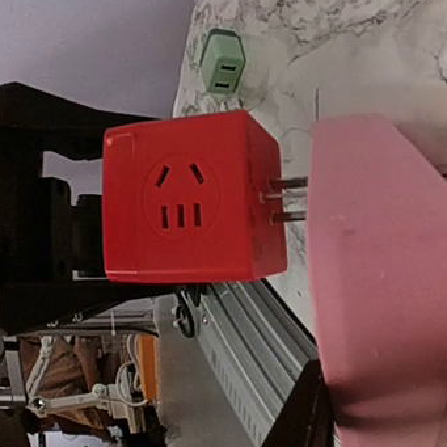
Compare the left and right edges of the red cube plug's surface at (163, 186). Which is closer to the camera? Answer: the right edge
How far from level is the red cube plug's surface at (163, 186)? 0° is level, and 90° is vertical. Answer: 52°
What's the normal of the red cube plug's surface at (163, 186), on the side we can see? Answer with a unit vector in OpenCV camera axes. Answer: [-0.34, -0.04, -0.94]
